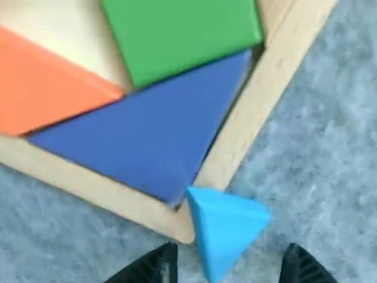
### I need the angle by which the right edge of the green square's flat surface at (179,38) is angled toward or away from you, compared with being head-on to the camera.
toward by 4 degrees

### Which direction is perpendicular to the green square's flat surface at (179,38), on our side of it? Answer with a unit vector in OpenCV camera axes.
(-0.04, 0.31, -0.95)

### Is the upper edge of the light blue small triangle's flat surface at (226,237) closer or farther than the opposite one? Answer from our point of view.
closer

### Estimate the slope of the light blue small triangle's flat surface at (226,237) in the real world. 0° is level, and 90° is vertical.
23 degrees

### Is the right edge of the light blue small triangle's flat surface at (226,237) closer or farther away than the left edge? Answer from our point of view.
farther away

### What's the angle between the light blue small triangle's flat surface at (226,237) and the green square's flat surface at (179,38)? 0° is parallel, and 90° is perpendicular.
22 degrees

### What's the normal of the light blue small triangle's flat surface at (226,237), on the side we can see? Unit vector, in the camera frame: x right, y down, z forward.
(0.31, 0.40, -0.86)

